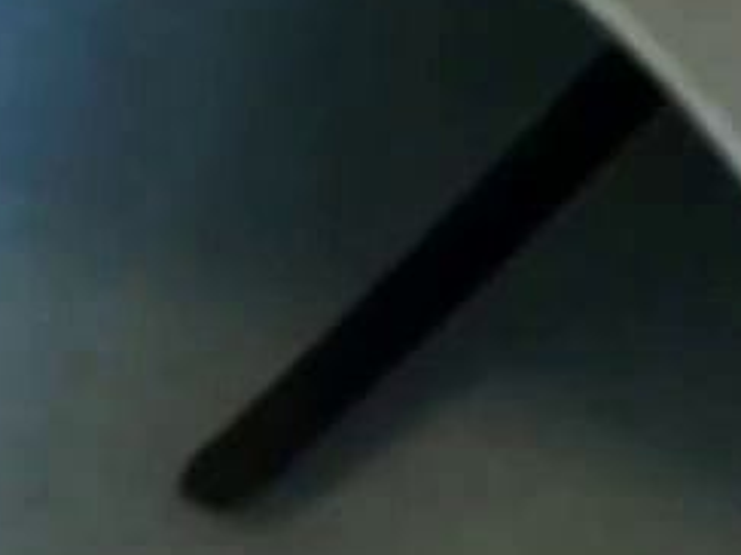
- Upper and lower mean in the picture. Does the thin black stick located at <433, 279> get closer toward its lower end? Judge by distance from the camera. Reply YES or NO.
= YES
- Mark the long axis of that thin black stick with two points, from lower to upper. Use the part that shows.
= <203, 509> and <643, 67>
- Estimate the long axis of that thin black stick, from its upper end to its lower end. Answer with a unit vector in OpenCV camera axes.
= (-0.61, 0.72, -0.34)
